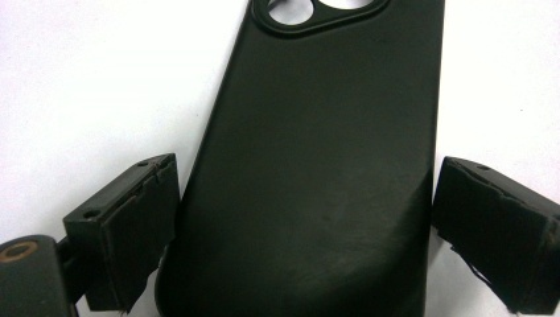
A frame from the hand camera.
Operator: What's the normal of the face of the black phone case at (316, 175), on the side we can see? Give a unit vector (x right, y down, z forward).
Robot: x=-0.06, y=-0.26, z=-0.96
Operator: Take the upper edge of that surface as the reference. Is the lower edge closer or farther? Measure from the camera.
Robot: closer
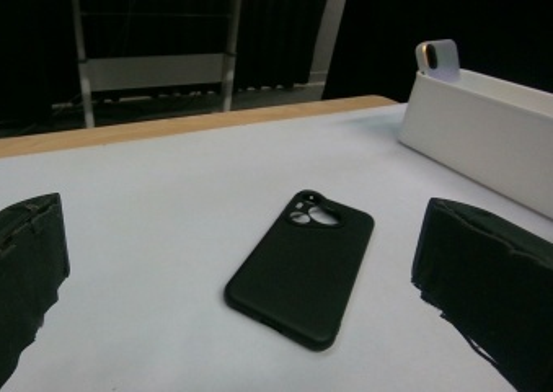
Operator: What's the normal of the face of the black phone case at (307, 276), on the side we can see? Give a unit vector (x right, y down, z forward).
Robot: x=0.18, y=-0.82, z=-0.54
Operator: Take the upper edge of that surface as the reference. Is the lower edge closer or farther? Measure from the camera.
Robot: closer
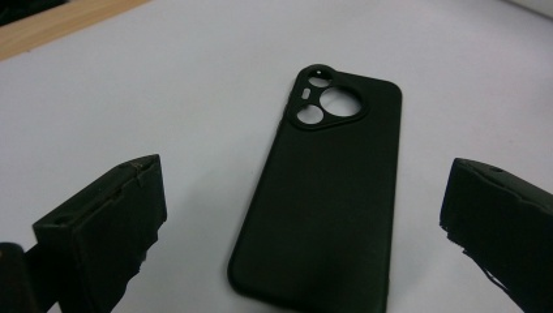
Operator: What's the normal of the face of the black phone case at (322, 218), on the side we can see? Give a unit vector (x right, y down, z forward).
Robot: x=0.00, y=-0.54, z=-0.84
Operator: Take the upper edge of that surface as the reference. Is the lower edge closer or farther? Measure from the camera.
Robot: closer
